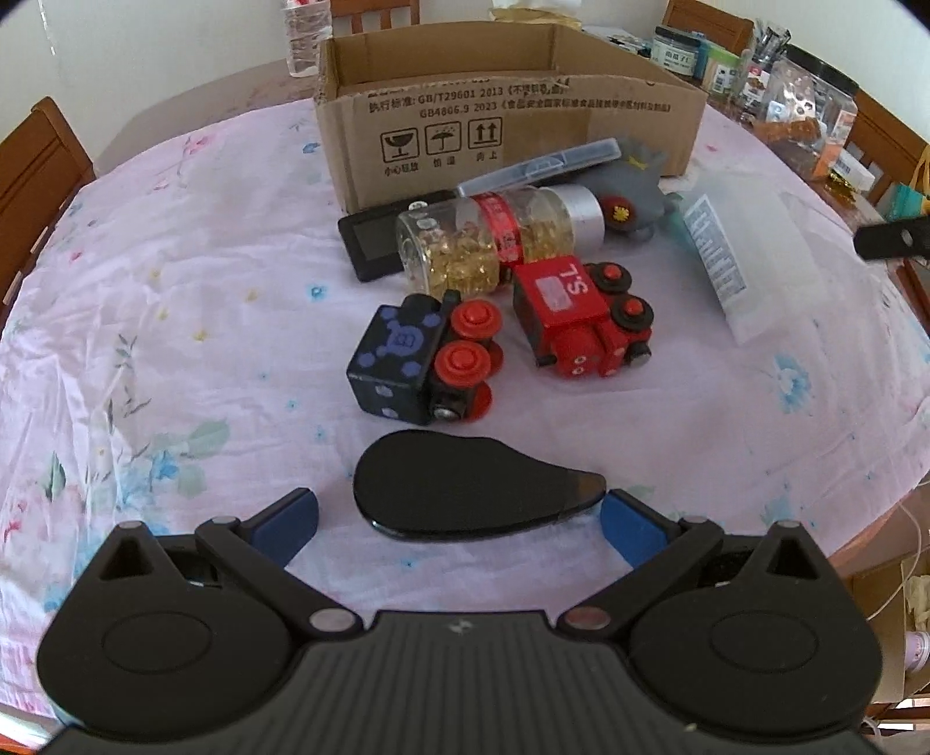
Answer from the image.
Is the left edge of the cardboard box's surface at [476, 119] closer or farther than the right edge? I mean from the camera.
closer

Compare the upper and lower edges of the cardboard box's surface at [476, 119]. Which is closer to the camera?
upper

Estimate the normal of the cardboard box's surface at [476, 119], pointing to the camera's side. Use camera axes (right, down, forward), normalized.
[0.29, 0.81, -0.52]

